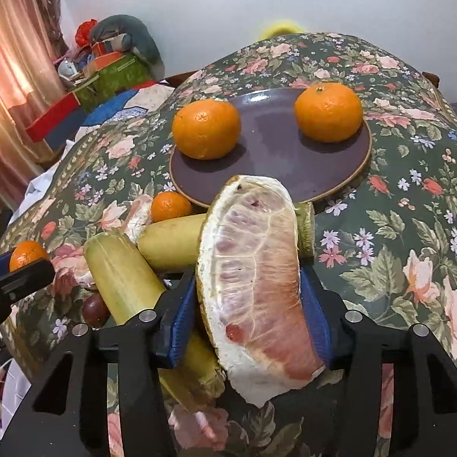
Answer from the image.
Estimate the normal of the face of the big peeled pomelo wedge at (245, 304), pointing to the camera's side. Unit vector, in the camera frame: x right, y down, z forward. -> (0.11, -0.31, -0.94)
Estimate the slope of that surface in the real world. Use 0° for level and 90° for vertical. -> 26 degrees
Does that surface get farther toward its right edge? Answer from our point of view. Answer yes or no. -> yes
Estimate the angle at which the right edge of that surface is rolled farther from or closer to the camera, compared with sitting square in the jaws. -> farther from the camera by 11 degrees
